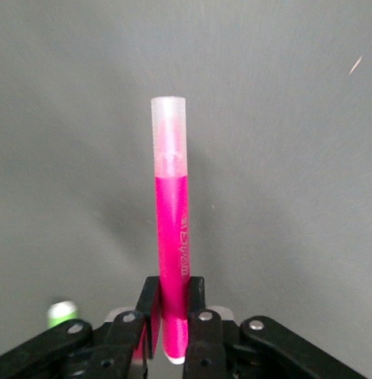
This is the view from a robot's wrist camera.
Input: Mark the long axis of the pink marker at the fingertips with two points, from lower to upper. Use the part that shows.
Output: [176, 363] and [169, 97]
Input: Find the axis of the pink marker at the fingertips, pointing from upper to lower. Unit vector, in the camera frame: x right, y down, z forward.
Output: (0.02, 0.99, 0.12)
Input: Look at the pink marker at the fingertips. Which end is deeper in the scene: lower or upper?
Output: the lower end
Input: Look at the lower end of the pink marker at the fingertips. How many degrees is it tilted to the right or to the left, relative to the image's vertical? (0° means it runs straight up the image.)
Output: to the right by 2 degrees
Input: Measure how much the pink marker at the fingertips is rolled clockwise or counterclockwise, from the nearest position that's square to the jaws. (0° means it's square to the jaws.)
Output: 0 degrees
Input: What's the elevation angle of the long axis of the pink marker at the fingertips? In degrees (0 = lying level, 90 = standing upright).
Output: 5 degrees
